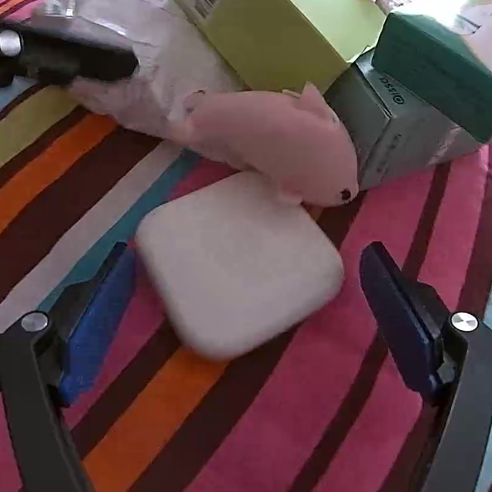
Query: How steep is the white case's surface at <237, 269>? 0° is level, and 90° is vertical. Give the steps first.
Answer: Normal (right, down, forward): [0.07, -0.43, -0.90]
Up: [0.09, -0.43, -0.90]
Result: 1°
